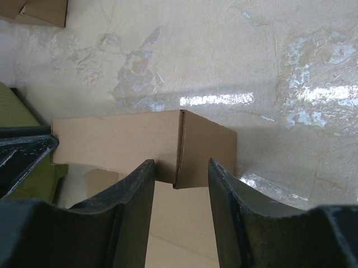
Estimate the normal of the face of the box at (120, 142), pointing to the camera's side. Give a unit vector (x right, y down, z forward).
x=-0.61, y=-0.06, z=-0.79
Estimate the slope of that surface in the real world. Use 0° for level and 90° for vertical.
6 degrees.
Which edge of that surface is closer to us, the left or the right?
Right.
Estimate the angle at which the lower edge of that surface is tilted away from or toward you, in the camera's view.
Toward by 3 degrees.
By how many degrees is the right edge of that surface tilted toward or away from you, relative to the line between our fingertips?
Toward by 36 degrees.
